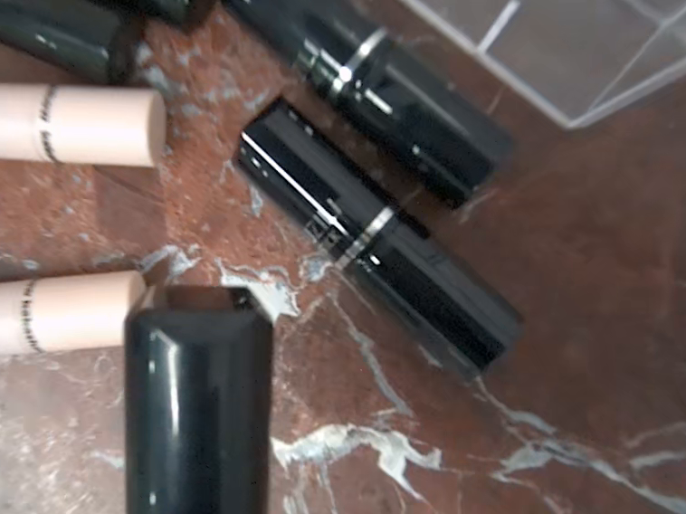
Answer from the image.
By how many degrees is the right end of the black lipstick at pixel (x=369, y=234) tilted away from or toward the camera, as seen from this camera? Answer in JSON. {"direction": "away", "degrees": 2}
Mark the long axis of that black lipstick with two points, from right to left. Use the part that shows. (x=498, y=358) and (x=251, y=120)
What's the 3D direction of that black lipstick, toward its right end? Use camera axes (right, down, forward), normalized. x=0.73, y=0.68, z=0.03
